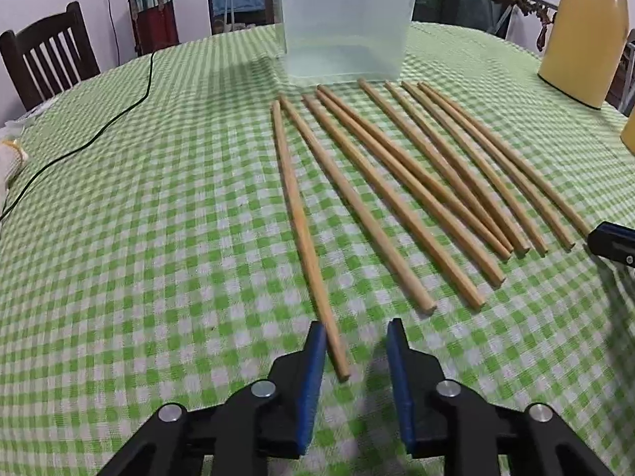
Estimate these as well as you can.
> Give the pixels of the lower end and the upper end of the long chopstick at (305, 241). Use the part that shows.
(345, 380) and (271, 101)
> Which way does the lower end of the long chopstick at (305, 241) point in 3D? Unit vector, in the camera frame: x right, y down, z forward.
(0.22, 0.74, -0.63)
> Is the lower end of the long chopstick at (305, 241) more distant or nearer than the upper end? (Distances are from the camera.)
nearer
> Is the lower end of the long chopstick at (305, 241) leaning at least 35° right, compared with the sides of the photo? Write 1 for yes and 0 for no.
0
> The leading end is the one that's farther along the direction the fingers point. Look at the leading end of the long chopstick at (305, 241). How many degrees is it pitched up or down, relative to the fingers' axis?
up by 38°
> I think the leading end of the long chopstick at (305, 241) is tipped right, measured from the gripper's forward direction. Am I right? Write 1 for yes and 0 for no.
0
